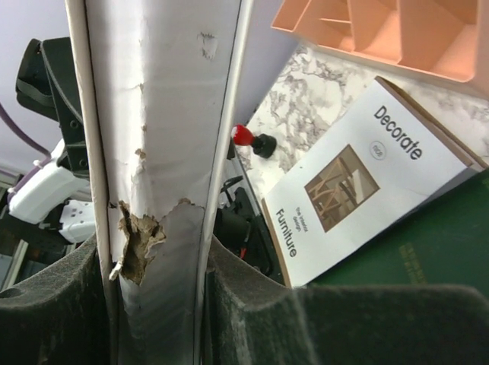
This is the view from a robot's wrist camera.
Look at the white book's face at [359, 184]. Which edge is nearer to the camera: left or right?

right

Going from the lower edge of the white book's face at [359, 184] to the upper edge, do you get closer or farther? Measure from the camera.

farther

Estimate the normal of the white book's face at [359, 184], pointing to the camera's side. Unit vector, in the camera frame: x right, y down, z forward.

[-0.82, -0.30, -0.48]

